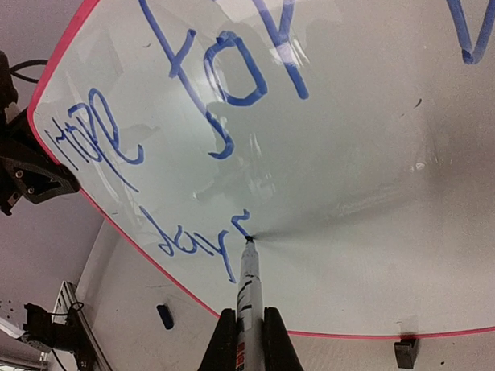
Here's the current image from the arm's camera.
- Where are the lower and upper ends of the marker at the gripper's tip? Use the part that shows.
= 249,370 and 250,237
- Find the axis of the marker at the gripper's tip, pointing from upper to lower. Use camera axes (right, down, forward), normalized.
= (-0.02, 0.27, -0.96)
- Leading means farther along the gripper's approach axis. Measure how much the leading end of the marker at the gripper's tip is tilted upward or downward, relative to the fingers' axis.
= down by 12°
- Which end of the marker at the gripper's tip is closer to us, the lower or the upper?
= lower
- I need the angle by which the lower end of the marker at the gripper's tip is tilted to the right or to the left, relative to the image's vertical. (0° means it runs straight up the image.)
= left by 1°
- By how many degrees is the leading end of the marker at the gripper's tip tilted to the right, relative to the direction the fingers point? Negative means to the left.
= 0
